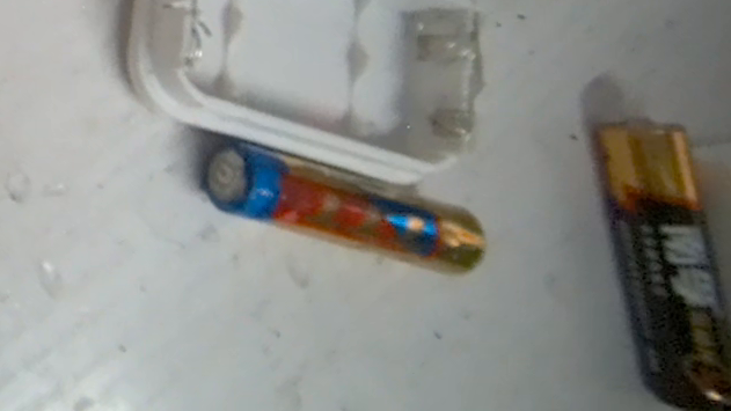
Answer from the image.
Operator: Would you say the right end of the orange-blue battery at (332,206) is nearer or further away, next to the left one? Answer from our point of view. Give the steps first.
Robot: Ends: right (483,254); left (206,165)
Axis, left to right (right, down, forward): (0.66, 0.18, 0.73)
Result: Further away.
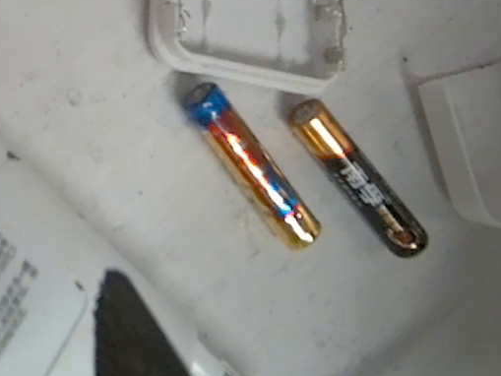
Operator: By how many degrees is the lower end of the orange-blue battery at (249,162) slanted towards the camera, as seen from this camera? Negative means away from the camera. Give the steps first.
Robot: Ends: lower (309,245); upper (195,87)
Axis, upper to lower (right, down, forward): (0.52, 0.71, 0.48)
Result: -28
